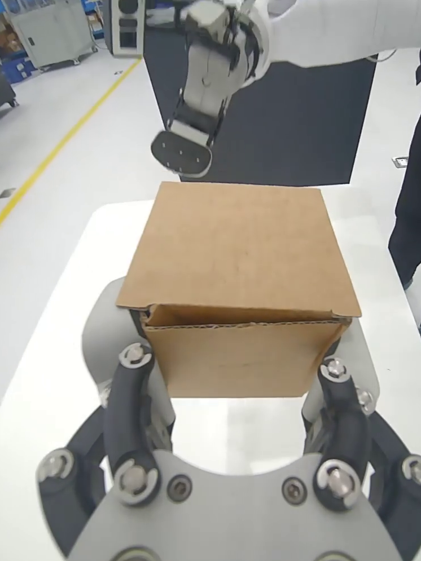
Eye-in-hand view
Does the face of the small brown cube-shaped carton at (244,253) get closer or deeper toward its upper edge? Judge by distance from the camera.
Deeper
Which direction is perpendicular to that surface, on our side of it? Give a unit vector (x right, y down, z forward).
[-0.03, -0.65, -0.76]
